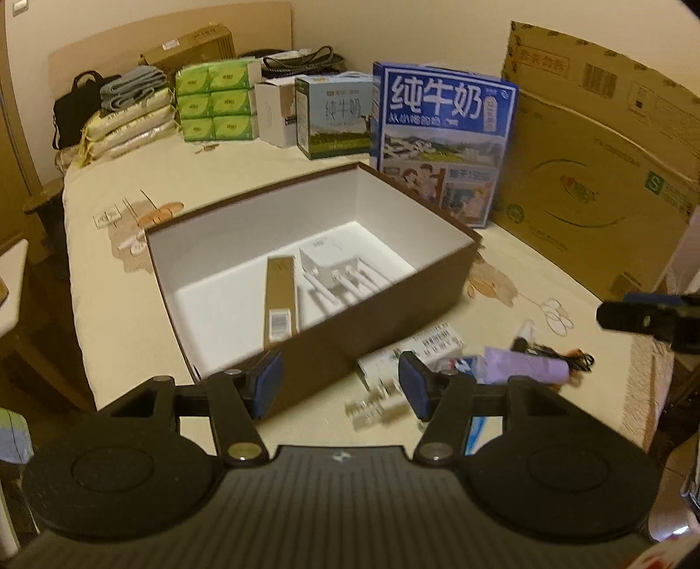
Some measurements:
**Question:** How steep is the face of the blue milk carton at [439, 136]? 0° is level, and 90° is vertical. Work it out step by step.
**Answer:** Normal (right, down, forward): (0.06, 0.68, -0.73)
Up: (0.05, -0.71, -0.70)
Result: 88 degrees

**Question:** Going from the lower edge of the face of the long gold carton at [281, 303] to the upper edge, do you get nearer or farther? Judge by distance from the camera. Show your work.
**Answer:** Normal (right, down, forward): (0.02, -0.71, -0.70)
Result: Farther

